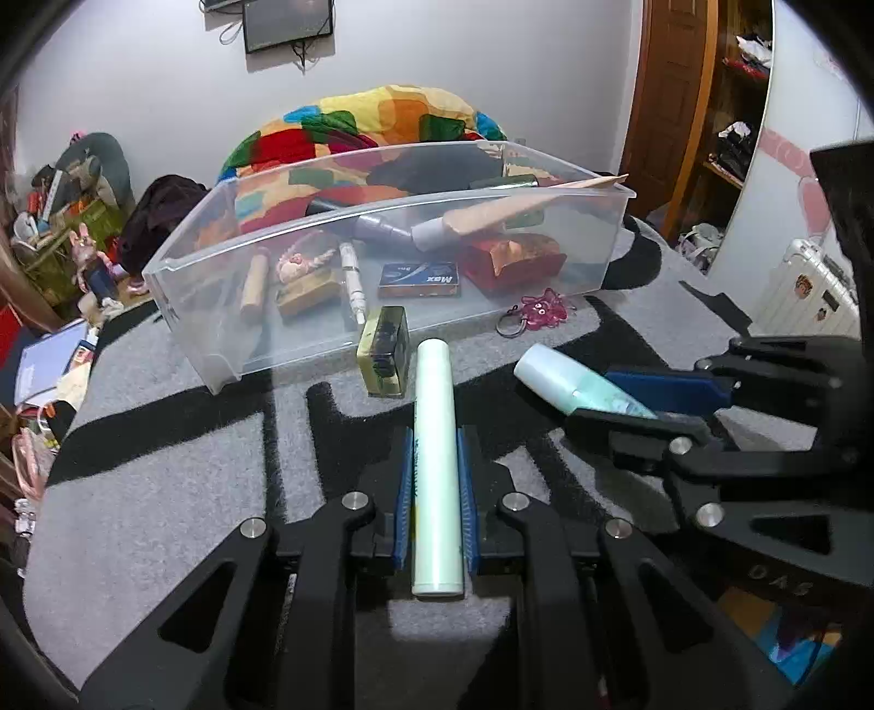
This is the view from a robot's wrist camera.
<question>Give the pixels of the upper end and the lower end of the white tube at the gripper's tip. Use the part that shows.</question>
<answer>431,339 and 440,595</answer>
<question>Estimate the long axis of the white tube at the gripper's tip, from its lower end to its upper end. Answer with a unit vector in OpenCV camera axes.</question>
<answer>[-0.03, -0.66, 0.75]</answer>
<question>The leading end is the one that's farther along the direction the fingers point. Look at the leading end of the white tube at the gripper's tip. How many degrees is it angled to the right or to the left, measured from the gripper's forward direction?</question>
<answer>2° left</answer>
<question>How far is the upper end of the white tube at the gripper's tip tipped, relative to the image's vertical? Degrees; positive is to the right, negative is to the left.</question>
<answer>-2</answer>
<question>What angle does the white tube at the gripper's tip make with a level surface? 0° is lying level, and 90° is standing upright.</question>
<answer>3°</answer>
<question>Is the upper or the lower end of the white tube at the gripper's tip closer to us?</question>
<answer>lower</answer>
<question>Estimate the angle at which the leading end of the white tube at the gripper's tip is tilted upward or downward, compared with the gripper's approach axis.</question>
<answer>26° up</answer>
